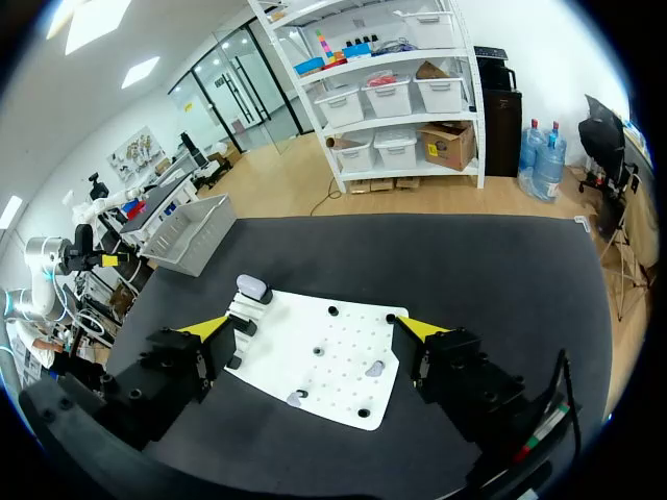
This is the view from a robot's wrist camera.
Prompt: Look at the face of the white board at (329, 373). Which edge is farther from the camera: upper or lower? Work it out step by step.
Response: Normal (right, down, forward): (-0.32, -0.63, -0.71)
Result: upper

